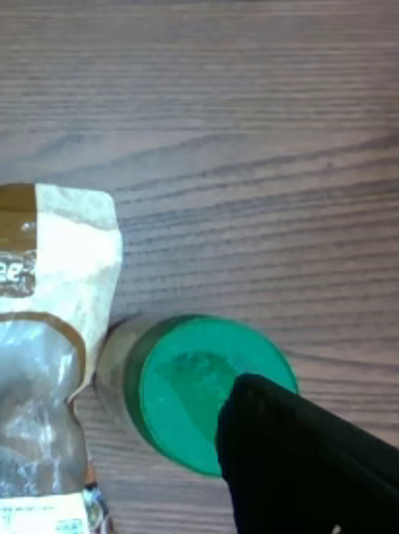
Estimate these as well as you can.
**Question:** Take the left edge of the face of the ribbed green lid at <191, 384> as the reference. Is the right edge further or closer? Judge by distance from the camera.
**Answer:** further

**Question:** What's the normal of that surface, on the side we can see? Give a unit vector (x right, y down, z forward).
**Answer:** [0.36, -0.07, -0.93]

